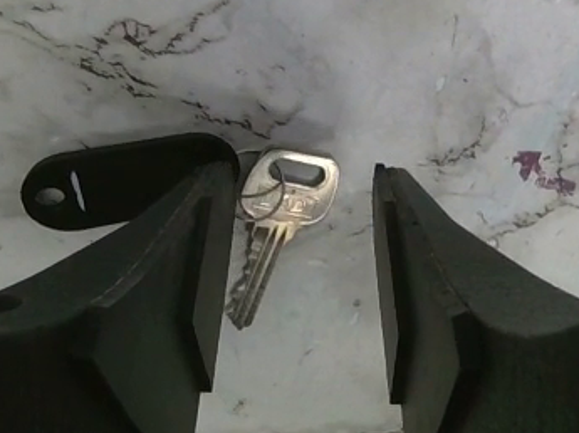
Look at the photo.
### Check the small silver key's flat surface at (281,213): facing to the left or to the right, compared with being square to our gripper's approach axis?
right

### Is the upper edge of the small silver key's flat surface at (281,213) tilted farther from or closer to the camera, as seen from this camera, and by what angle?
closer by 27 degrees

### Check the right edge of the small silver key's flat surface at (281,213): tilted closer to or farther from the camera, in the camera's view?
farther

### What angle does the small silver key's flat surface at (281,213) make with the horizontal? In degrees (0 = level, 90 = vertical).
2 degrees

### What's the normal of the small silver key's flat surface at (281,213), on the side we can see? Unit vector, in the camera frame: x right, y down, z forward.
x=0.22, y=0.45, z=-0.87

